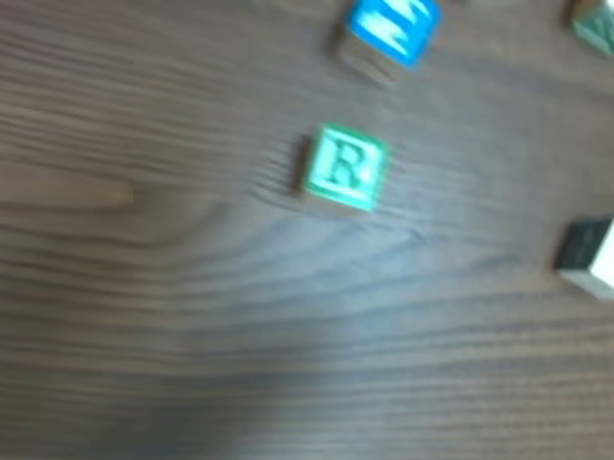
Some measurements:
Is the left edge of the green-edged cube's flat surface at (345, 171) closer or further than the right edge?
Closer.
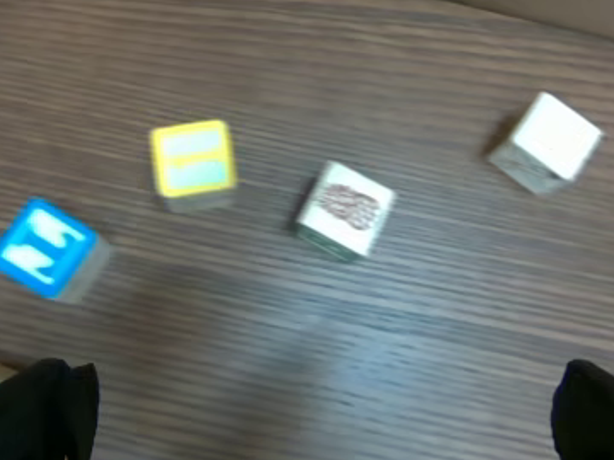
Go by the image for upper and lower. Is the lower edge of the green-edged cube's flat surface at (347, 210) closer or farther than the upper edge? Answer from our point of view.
Closer.
